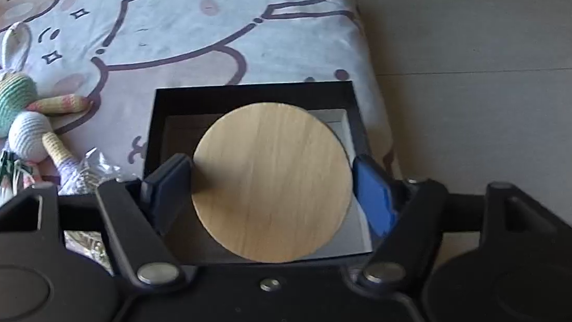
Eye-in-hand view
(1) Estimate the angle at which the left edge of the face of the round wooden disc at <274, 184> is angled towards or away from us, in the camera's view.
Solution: 3 deg away
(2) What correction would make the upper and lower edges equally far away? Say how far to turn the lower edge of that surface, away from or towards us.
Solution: turn it 8 deg towards us
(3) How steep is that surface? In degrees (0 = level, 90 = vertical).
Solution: 34 deg
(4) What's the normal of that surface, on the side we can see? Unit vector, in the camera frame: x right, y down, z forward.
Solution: [-0.03, 0.07, -1.00]
